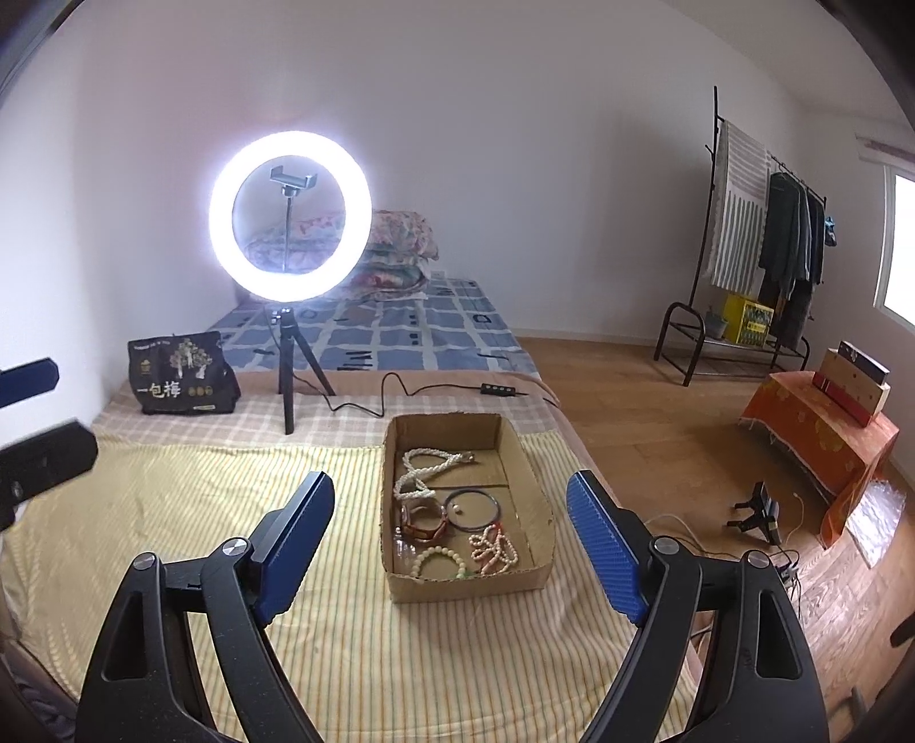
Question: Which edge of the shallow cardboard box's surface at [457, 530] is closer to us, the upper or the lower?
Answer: lower

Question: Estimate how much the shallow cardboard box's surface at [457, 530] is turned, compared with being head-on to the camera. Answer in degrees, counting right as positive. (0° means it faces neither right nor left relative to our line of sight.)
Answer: 5

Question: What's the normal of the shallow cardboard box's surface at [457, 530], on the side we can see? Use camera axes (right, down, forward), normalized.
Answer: [0.06, -0.89, -0.44]

